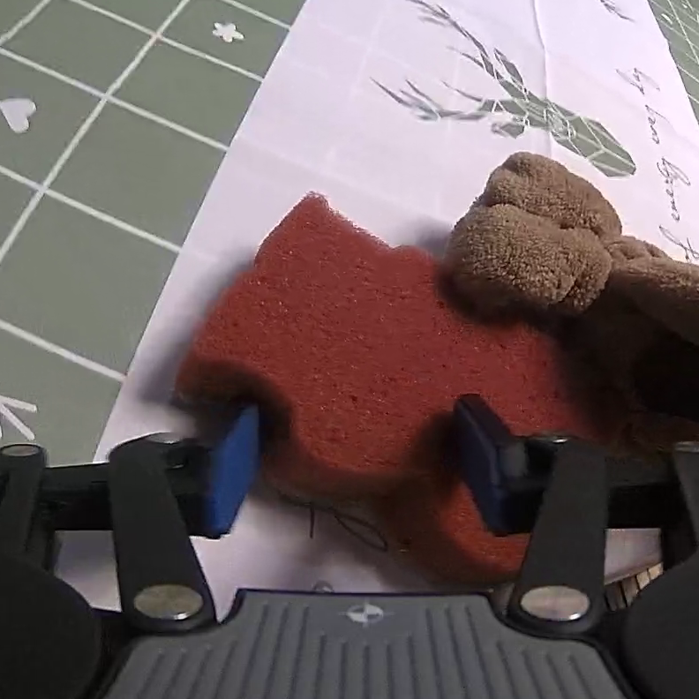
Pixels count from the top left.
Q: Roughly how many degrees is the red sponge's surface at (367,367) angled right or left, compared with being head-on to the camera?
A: Right by 23 deg.
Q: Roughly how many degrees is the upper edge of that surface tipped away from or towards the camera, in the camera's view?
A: Away by 27 deg.
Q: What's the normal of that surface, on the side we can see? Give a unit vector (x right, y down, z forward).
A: (0.33, -0.45, -0.83)
